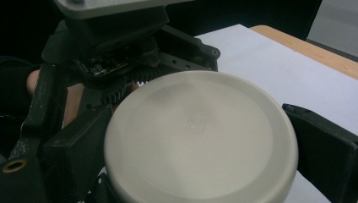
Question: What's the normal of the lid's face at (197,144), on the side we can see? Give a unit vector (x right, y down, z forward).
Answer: [-0.04, -0.68, -0.73]

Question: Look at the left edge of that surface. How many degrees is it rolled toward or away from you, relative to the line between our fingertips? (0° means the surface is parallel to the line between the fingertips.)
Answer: away by 3°

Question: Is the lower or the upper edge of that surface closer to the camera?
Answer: lower

